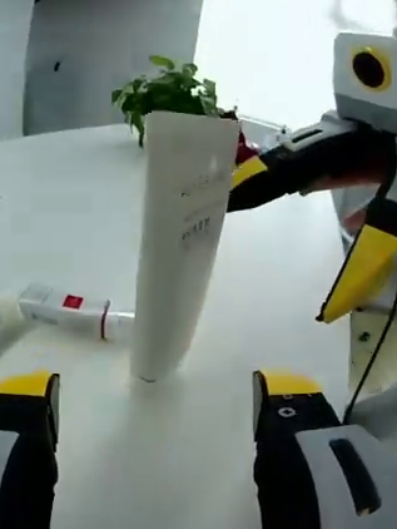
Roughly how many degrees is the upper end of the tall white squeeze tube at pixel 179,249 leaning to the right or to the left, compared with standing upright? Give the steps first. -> Ends: upper 200,115; lower 154,382
Axis, lower to upper (right, down, forward): x=0.19, y=-0.83, z=-0.53
Up: x=0.22, y=-0.80, z=-0.56
Result: left by 2 deg
